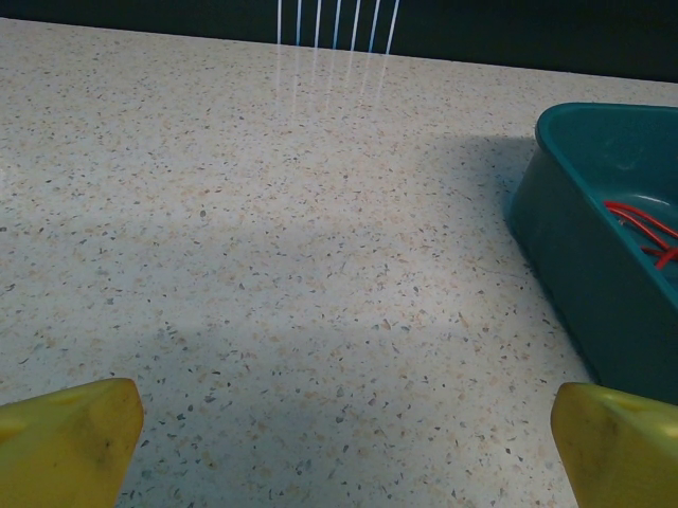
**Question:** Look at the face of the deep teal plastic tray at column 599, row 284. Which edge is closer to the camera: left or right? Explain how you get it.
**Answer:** Normal (right, down, forward): (-0.99, 0.13, -0.05)
Result: the right edge

